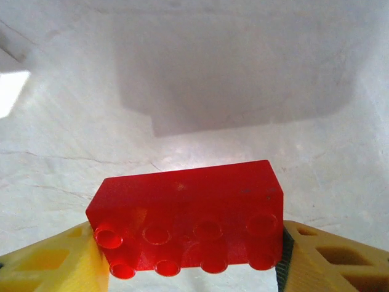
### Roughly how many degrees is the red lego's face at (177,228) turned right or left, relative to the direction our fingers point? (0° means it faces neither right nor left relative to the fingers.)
1° left

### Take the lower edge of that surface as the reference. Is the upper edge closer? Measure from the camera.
Yes

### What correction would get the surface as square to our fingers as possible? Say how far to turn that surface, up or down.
Turn it 5° down

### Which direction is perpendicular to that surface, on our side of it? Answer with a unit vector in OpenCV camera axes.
x=-0.01, y=0.36, z=-0.93

